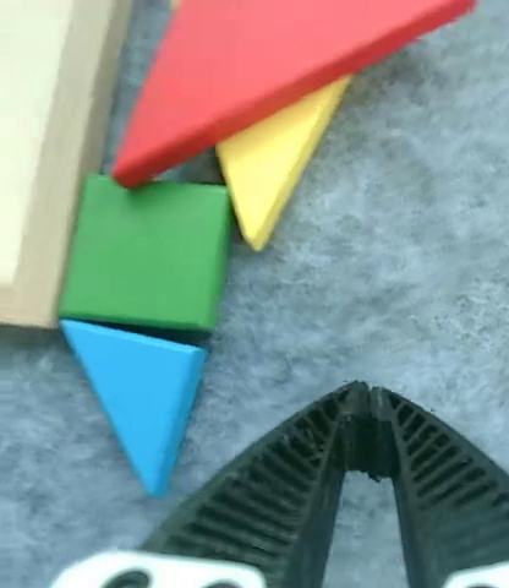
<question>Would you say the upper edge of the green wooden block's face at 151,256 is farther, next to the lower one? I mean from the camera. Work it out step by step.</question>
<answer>Normal (right, down, forward): (-0.25, -0.14, -0.96)
Result: yes</answer>
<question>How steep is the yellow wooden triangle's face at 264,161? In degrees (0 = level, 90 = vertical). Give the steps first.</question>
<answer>Normal (right, down, forward): (-0.24, -0.14, -0.96)
Up: (-0.25, -0.13, -0.96)
Result: 1 deg</answer>
